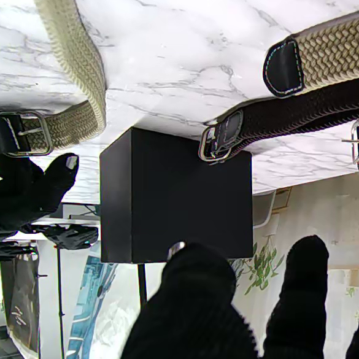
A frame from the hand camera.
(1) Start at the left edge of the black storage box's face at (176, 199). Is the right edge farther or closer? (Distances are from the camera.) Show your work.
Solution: Normal (right, down, forward): (0.37, -0.12, -0.92)
Result: farther
